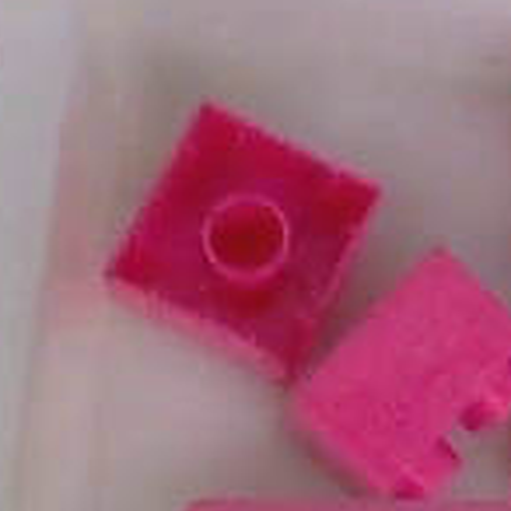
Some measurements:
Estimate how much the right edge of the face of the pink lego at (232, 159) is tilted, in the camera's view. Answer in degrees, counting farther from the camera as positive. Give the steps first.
Normal (right, down, forward): x=-0.02, y=-0.13, z=-0.99
Result: -2

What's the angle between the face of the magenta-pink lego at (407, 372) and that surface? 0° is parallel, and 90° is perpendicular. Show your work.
Normal (right, down, forward): x=0.00, y=-0.19, z=-0.98
Other normal: x=-0.02, y=-0.13, z=-0.99
Result: 4°

